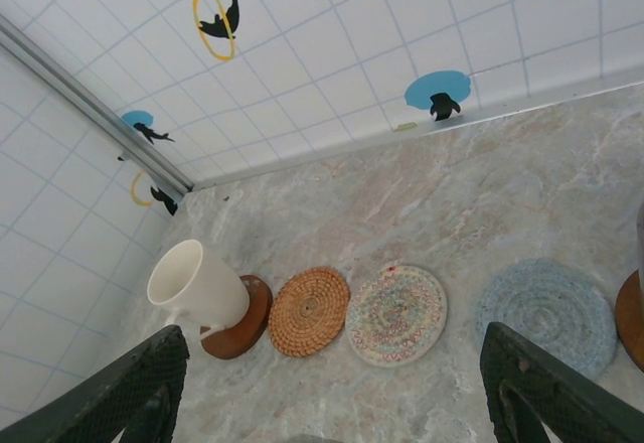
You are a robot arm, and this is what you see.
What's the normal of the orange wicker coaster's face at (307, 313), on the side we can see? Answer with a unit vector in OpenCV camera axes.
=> x=-0.50, y=-0.57, z=-0.65
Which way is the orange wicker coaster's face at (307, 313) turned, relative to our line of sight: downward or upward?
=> up
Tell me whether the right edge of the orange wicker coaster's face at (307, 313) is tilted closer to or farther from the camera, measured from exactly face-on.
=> closer
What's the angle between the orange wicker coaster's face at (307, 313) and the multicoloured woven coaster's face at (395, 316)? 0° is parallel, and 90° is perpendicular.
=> 2°
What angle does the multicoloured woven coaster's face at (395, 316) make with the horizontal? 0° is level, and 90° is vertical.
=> 1°
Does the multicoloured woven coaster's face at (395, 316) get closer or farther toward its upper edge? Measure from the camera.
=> farther
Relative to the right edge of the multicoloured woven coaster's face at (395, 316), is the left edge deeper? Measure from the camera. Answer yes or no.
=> yes
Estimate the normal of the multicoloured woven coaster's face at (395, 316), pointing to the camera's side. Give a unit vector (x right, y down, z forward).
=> x=-0.53, y=-0.56, z=-0.63
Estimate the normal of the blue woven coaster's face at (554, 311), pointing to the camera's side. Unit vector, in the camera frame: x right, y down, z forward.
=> x=-0.52, y=-0.57, z=-0.63
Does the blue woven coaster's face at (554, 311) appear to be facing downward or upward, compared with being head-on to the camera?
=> up
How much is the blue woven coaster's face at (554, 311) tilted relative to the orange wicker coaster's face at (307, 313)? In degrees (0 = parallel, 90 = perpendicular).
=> 2°
